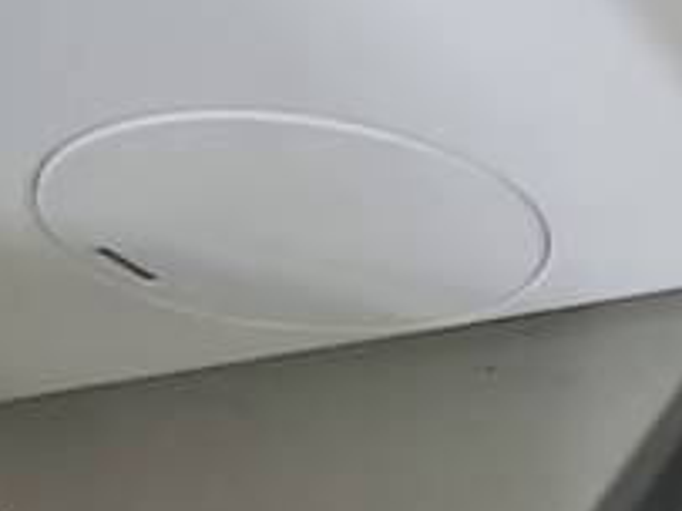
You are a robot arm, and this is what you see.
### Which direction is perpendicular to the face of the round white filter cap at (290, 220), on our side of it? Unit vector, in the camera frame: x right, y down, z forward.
[-0.14, 0.90, -0.42]

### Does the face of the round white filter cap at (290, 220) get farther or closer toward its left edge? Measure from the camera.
farther

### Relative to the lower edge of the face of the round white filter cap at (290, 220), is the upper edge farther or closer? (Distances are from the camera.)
closer

